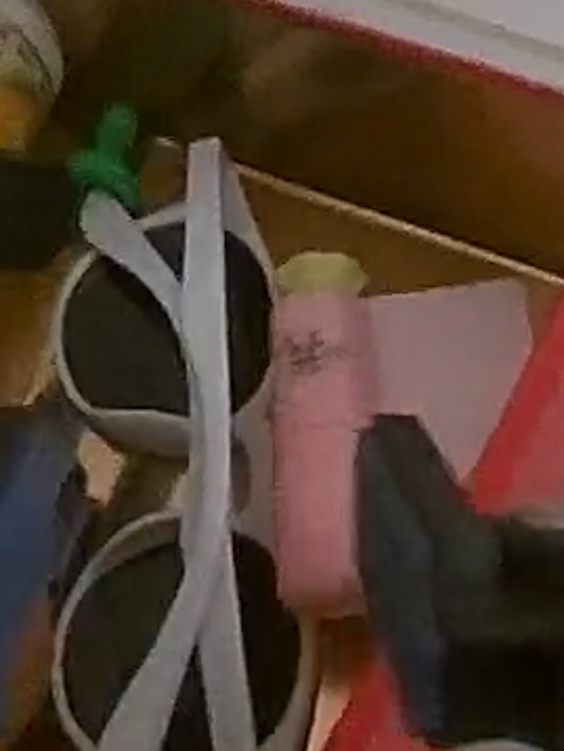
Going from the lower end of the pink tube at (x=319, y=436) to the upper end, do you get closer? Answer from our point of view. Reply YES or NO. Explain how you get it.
Ends: upper (x=330, y=253); lower (x=307, y=619)
Axis, lower to upper (right, down, forward): (0.06, -0.88, 0.46)
Result: NO

